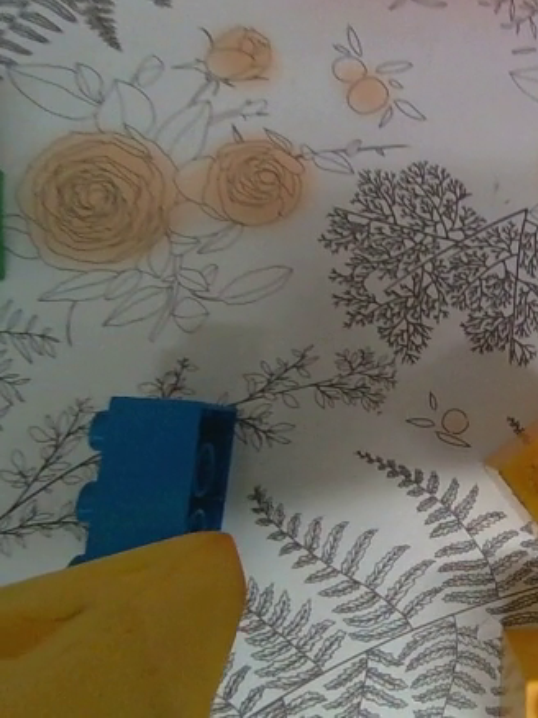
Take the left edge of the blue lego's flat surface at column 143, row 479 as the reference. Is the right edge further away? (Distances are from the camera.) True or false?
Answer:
False.
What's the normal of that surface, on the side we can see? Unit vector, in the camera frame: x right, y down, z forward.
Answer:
[-0.20, -0.11, -0.97]
